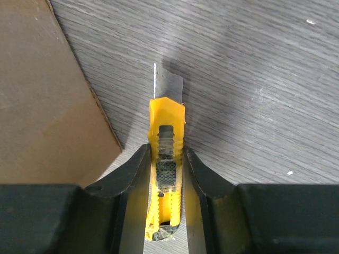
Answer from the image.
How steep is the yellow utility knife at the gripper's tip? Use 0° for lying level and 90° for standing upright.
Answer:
3°.
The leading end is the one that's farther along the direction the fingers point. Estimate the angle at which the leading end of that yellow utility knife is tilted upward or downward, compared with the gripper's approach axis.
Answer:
62° up.
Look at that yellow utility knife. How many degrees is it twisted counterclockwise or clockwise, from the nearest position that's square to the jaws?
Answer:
0°.
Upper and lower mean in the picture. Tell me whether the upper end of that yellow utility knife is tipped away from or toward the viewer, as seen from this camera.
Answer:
Toward.
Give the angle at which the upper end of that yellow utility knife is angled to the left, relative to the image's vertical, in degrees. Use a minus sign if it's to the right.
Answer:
0
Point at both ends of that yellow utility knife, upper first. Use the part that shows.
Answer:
(167, 64) and (166, 240)
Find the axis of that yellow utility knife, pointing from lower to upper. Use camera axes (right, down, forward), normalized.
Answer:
x=0.01, y=-0.92, z=-0.38
